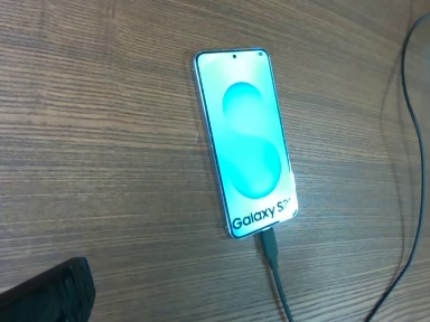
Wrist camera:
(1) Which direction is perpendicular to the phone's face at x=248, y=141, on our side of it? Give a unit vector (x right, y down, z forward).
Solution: x=0.45, y=-0.01, z=-0.89
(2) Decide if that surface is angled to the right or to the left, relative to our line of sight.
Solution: Right.
